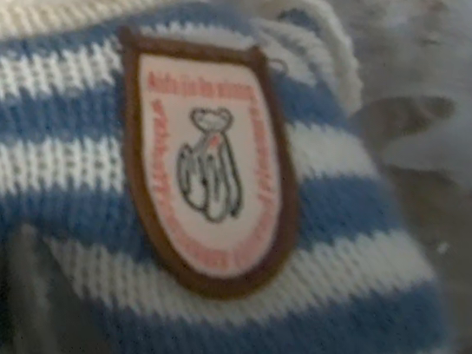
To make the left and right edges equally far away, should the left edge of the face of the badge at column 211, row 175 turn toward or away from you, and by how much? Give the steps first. Normal (right, down, forward): x=0.51, y=-0.05, z=-0.86
Result: turn it away from me by 29 degrees
